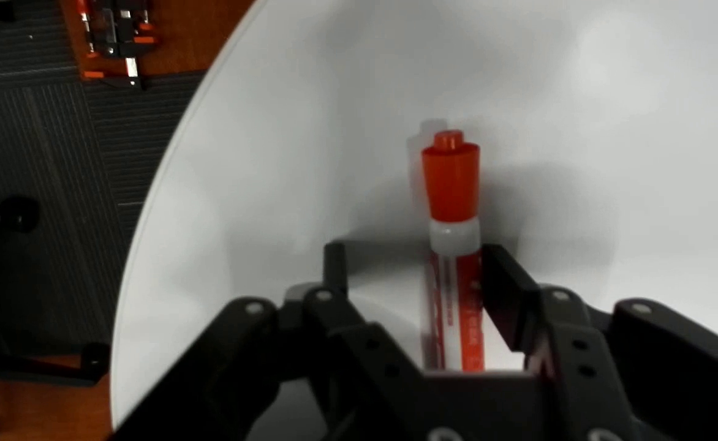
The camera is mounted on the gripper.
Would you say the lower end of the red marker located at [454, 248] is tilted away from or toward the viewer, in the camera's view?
Away.

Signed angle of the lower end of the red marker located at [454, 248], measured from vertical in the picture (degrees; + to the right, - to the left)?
3

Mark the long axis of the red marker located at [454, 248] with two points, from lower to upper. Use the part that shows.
[461, 370] and [448, 130]

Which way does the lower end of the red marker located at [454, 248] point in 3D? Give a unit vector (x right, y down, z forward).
(0.13, 0.91, 0.40)

